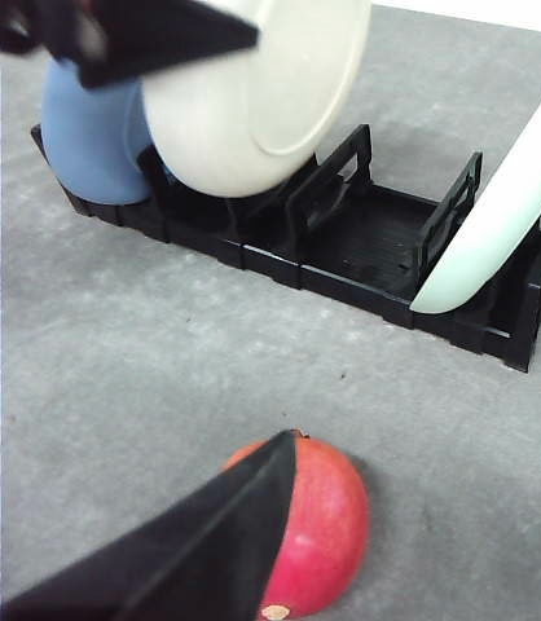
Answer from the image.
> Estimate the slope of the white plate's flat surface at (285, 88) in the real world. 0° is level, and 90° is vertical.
90°.
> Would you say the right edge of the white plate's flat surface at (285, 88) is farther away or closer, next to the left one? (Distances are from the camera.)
Farther away.
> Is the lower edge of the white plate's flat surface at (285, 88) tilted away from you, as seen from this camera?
Yes.
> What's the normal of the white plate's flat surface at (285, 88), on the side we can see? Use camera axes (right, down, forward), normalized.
[0.62, 0.49, -0.61]
